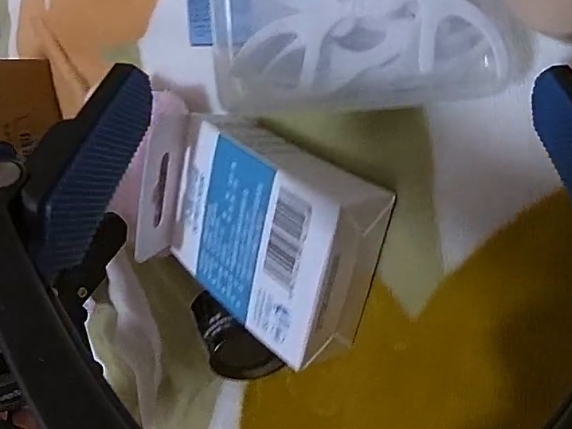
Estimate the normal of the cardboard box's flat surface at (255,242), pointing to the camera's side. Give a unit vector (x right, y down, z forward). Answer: (-0.76, 0.14, -0.64)
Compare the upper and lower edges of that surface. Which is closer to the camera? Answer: upper
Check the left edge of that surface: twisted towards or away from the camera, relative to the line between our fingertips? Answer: away
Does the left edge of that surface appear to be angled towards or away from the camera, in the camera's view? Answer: away
